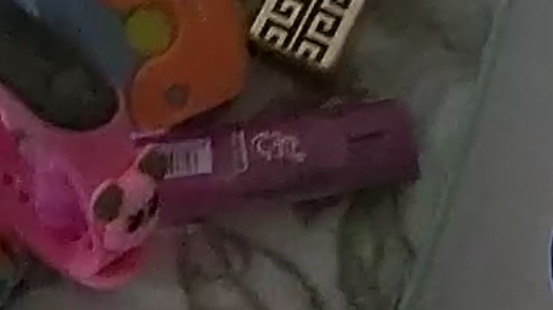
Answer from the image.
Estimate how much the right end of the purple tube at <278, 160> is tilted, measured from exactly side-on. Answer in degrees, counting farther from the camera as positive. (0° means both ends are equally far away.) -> 0
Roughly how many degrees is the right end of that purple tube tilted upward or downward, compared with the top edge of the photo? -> 10° upward
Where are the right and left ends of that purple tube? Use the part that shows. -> <414, 133> and <140, 182>
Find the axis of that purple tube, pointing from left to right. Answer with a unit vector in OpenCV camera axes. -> [0.98, -0.18, 0.00]
